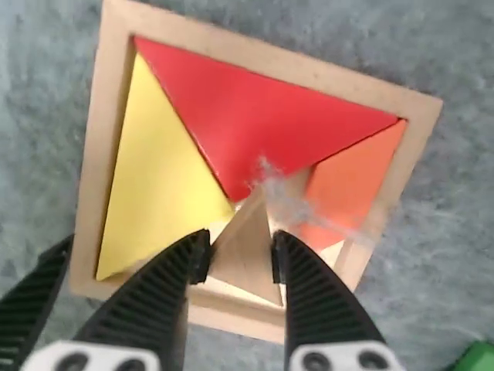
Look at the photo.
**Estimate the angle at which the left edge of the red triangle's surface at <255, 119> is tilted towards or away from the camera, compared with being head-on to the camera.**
Away by 2°.

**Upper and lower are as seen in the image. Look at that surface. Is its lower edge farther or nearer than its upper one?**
Farther.

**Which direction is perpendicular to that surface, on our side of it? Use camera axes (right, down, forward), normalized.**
x=-0.06, y=0.35, z=-0.94

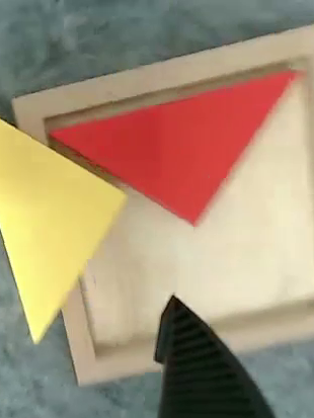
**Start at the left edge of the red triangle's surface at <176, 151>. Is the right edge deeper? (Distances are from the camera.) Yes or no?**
Yes.

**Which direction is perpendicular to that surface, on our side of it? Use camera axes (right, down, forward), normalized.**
x=0.21, y=0.17, z=-0.96

